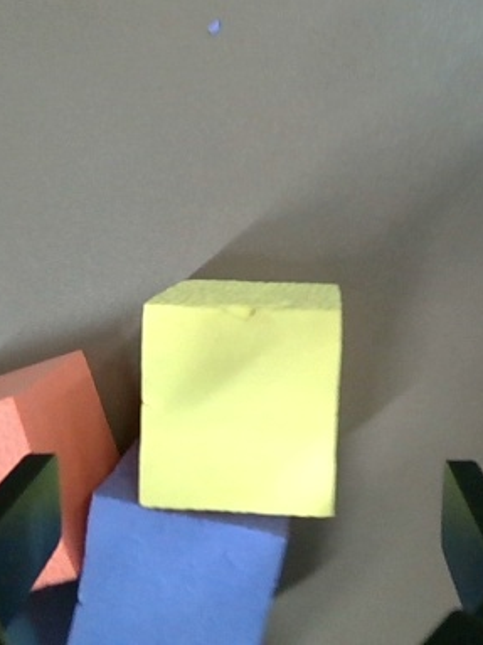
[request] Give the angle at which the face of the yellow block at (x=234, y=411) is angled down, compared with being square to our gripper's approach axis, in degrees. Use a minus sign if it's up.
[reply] -2
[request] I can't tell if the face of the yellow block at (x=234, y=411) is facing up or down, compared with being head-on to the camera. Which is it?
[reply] Down
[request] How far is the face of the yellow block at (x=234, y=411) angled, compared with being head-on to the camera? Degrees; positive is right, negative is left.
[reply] -7
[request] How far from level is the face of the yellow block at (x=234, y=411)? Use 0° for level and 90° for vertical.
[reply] 1°
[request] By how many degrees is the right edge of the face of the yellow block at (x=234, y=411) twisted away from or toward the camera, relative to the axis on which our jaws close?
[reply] 2° toward
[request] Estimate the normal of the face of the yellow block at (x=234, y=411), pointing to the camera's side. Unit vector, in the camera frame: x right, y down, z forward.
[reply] x=-0.11, y=0.17, z=-0.98
